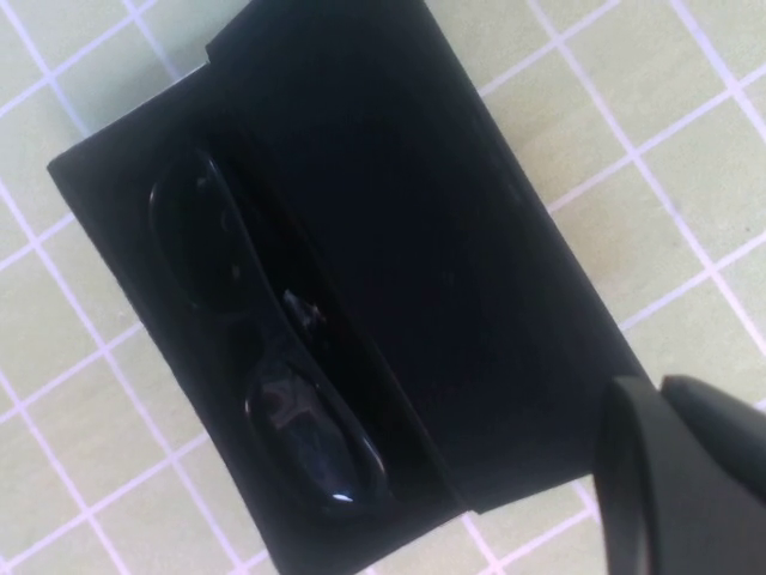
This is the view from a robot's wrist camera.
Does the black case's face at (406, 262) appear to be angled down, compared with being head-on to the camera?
yes
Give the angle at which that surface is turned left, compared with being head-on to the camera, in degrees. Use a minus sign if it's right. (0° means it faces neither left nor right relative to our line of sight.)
23
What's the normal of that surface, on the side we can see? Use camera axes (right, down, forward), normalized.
x=-0.42, y=0.18, z=-0.89
